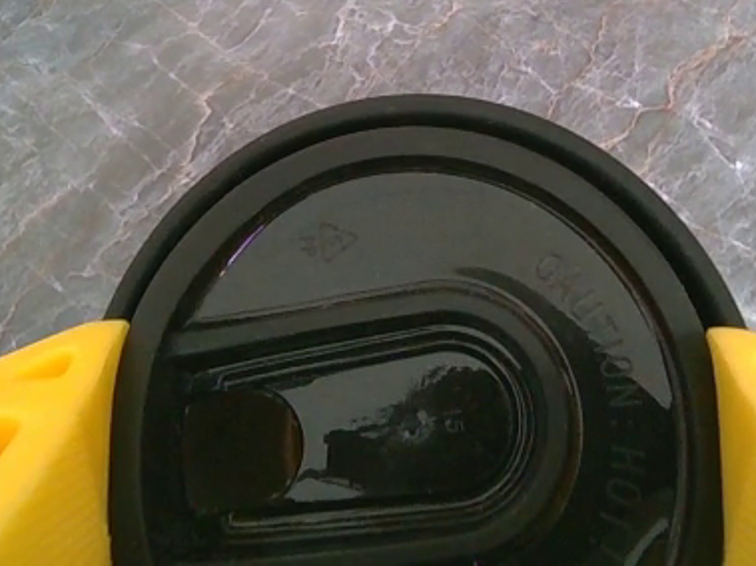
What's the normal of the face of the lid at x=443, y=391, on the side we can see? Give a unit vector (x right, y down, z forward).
x=-0.08, y=-0.12, z=-0.99
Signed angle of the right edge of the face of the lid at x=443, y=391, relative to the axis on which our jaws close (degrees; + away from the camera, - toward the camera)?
-1
